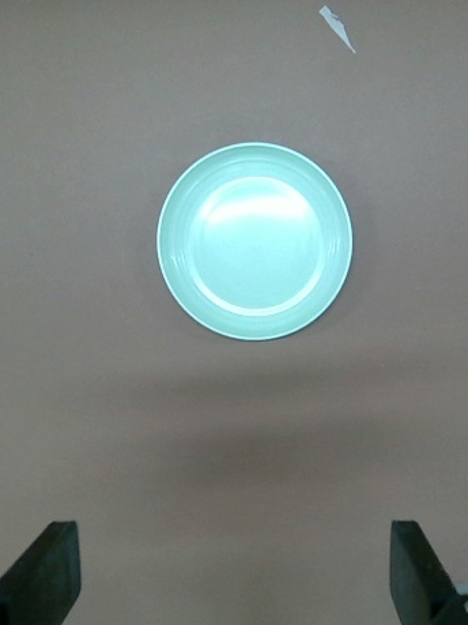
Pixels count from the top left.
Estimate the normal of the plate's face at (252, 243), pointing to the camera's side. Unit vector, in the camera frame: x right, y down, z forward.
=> [-0.06, 0.12, -0.99]
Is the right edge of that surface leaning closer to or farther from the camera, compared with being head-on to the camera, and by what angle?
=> 1 degree closer to the camera
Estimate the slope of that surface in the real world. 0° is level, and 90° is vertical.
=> 1 degree
